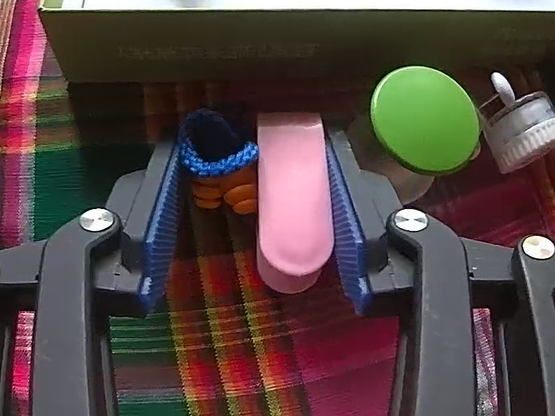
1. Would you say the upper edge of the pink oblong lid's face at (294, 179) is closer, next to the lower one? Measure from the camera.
nope
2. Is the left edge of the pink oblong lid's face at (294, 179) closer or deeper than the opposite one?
closer
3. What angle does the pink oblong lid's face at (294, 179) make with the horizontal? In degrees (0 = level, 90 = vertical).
6°
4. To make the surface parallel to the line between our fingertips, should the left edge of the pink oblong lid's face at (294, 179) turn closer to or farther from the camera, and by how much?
turn it 2° farther from the camera
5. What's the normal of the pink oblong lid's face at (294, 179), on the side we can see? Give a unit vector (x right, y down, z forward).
[0.10, -0.35, -0.93]
